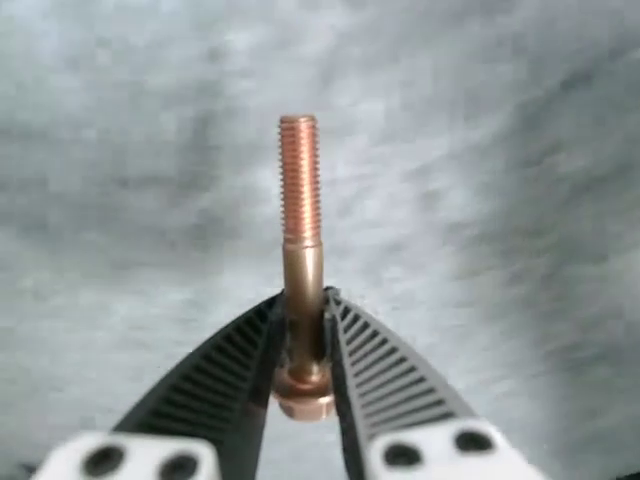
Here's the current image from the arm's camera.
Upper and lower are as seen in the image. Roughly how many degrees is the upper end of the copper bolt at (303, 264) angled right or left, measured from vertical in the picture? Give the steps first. Ends: upper (299, 115); lower (307, 419)
Result: left by 1°
